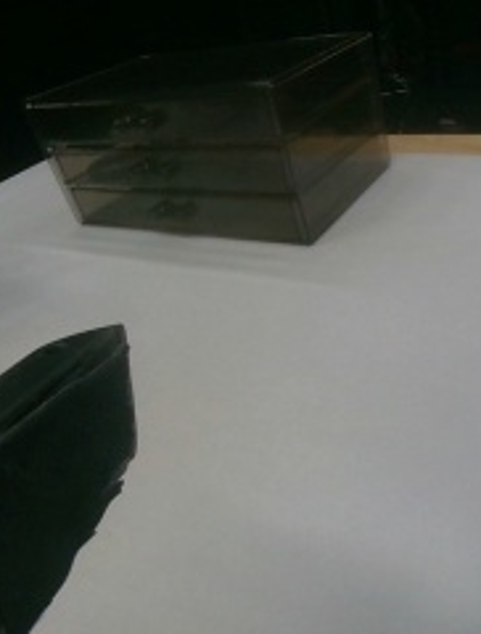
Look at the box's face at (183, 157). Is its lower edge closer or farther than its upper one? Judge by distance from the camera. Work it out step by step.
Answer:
Normal (right, down, forward): (-0.58, 0.55, -0.60)
Result: farther
